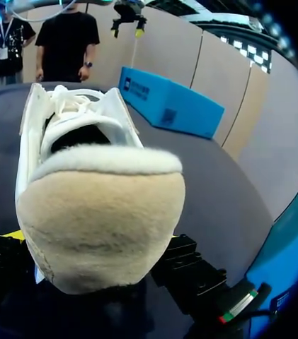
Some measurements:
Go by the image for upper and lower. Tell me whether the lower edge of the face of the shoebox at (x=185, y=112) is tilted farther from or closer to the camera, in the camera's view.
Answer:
farther from the camera
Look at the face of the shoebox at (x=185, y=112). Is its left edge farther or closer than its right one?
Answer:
closer
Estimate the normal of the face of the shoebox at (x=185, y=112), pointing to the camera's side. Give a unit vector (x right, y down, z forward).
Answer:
x=0.40, y=0.67, z=-0.62
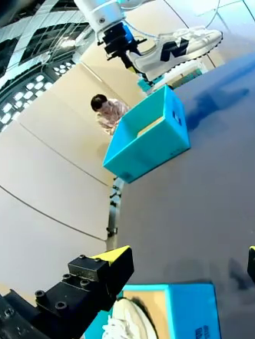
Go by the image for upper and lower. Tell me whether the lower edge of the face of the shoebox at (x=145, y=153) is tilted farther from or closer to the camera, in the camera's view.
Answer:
farther from the camera
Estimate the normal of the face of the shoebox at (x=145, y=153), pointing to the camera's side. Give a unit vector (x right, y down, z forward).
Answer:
x=-0.10, y=0.74, z=-0.66
